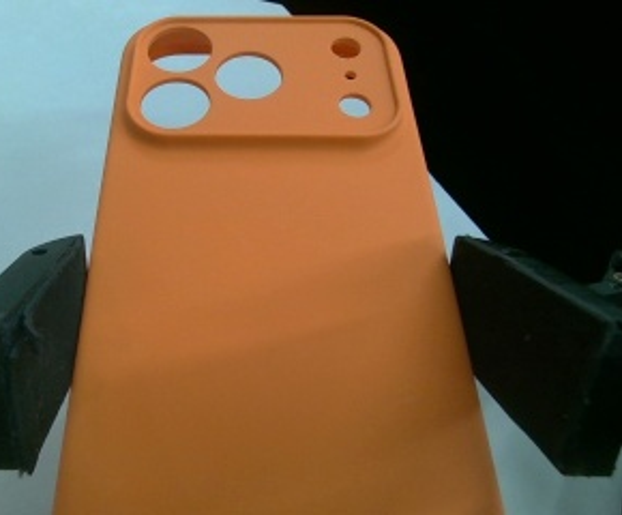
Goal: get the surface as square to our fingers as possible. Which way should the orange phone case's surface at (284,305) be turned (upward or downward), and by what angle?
turn it downward by 43 degrees
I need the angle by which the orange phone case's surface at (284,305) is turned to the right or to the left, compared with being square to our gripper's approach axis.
to the left by 2 degrees
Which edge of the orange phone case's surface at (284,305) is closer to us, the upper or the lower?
the lower edge
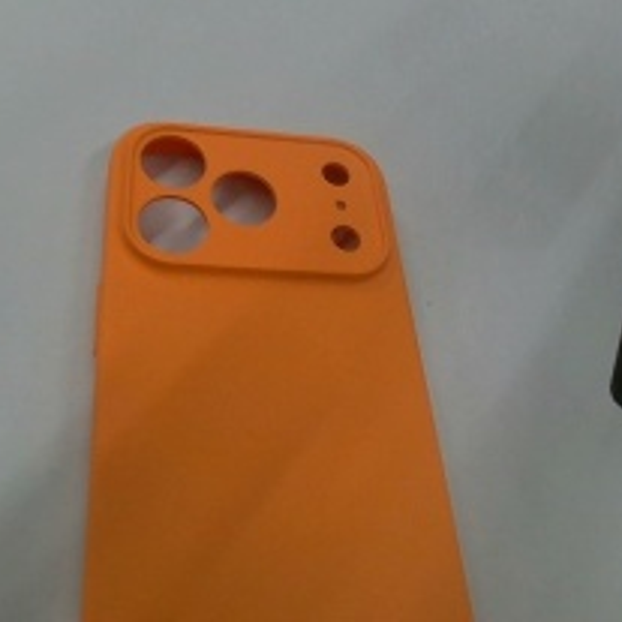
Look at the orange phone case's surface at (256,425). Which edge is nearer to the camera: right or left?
the left edge
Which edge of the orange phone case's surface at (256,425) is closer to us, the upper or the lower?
the lower edge
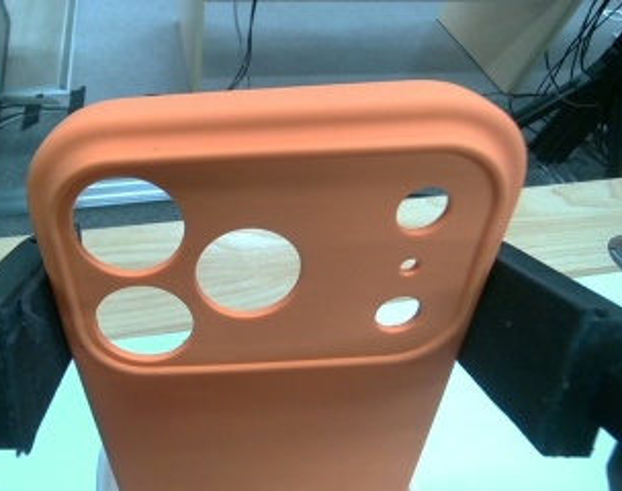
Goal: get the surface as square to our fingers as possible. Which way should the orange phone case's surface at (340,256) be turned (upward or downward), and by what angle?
turn it upward by 12 degrees
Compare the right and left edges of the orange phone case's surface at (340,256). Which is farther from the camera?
the right edge
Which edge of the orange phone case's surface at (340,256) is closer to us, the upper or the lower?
the upper edge
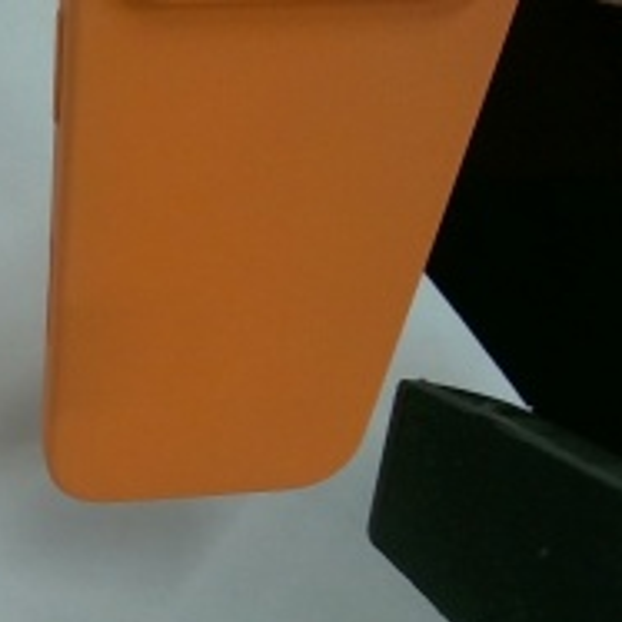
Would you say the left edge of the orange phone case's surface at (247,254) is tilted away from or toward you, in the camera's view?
toward me
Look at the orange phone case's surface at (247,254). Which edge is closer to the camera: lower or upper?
the upper edge
